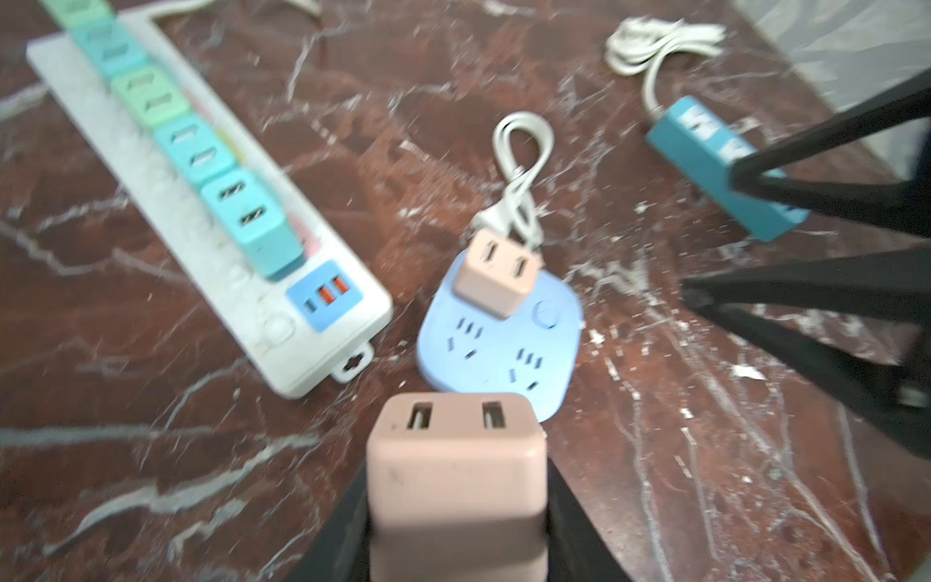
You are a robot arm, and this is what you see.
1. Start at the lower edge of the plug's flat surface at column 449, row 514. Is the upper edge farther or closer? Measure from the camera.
closer
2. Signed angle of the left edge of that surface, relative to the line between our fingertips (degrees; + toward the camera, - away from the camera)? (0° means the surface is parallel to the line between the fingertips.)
0
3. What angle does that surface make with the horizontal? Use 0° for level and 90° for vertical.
33 degrees
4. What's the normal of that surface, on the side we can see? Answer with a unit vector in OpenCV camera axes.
(0.01, 0.14, -0.99)
